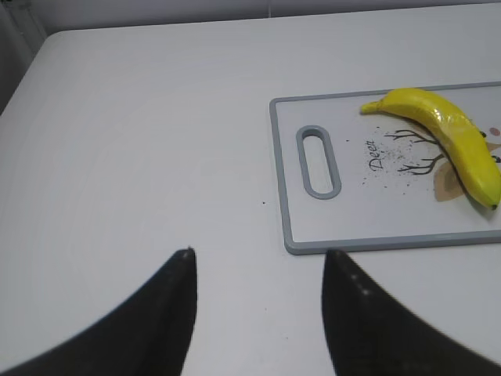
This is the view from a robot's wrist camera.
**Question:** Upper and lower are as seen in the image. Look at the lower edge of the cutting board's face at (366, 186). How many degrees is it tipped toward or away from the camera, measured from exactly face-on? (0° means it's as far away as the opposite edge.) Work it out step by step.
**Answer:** Normal (right, down, forward): (-0.06, -0.61, -0.79)
Result: toward by 39 deg

